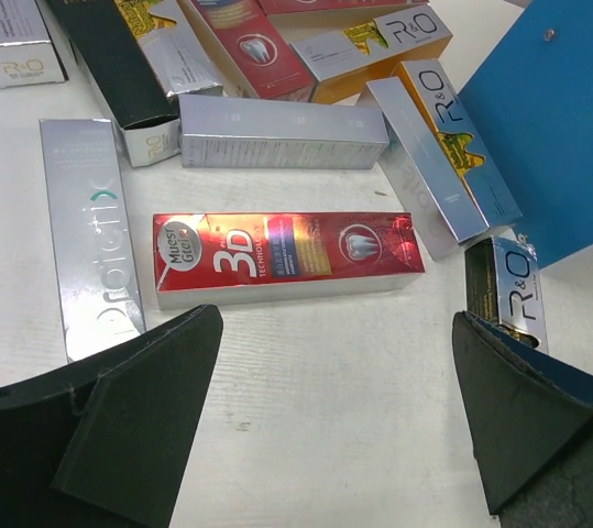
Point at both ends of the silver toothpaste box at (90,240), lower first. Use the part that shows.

(110,353) and (70,119)

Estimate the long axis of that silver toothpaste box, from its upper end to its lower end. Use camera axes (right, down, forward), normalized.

[0.27, 0.92, -0.29]

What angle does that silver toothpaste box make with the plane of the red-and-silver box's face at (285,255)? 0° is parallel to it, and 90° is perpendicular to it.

0°.

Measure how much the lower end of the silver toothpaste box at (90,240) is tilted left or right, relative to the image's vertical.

Right by 10°.

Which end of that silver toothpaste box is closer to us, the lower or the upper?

Lower.

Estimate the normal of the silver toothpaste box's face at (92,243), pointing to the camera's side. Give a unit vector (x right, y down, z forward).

[0.20, -0.35, -0.92]

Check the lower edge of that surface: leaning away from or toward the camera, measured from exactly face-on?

Toward.

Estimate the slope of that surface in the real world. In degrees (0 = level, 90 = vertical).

2°.

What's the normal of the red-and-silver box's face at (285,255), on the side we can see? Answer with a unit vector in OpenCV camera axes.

[0.22, -0.35, -0.91]

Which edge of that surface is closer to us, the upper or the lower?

Lower.

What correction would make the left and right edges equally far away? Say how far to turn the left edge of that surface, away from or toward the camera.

Turn it away from the camera by 12°.

